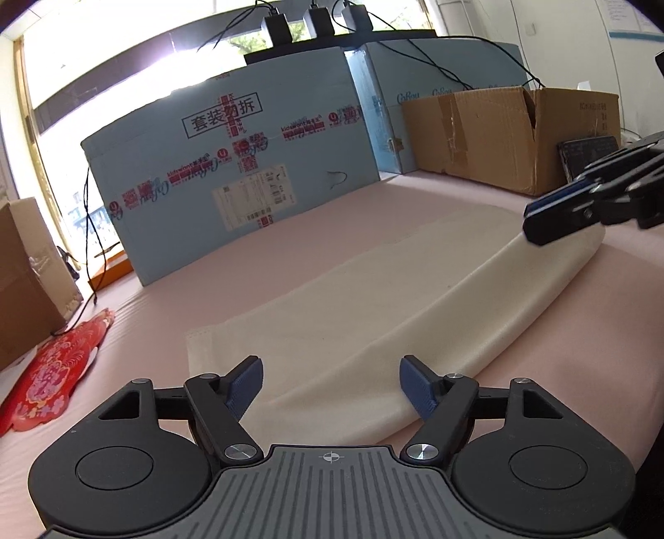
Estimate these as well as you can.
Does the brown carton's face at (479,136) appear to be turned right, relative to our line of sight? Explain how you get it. Normal (right, down, forward): [-0.91, 0.39, -0.11]
Result: no
